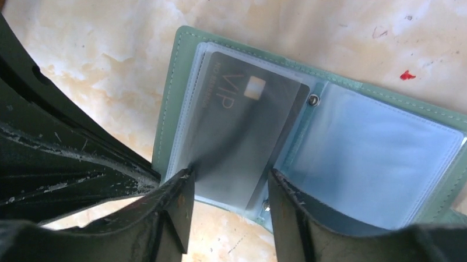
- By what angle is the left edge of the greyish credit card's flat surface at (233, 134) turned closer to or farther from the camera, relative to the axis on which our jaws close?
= 4 degrees farther from the camera.
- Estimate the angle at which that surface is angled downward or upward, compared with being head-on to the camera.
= 13 degrees downward.
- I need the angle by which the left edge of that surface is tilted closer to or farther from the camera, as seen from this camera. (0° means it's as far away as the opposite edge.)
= 4 degrees farther from the camera.
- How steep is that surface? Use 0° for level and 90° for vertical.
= 16 degrees.
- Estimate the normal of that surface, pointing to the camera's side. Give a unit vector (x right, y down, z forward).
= x=-0.07, y=0.22, z=-0.97
